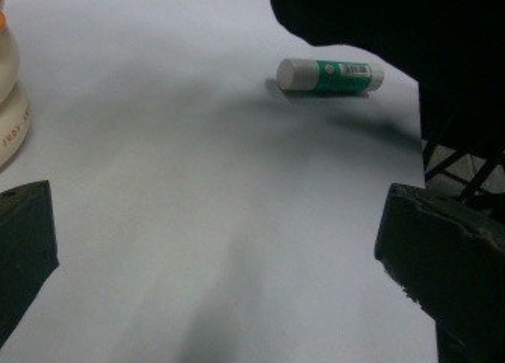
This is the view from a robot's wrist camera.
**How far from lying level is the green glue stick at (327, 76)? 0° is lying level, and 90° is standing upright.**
2°

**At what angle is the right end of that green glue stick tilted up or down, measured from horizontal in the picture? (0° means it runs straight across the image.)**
2° down

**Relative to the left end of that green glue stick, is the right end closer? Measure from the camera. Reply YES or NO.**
NO

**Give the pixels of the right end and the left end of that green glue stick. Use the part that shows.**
(383, 78) and (277, 74)

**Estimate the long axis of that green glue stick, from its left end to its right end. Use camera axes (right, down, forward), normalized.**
x=0.89, y=-0.06, z=0.44

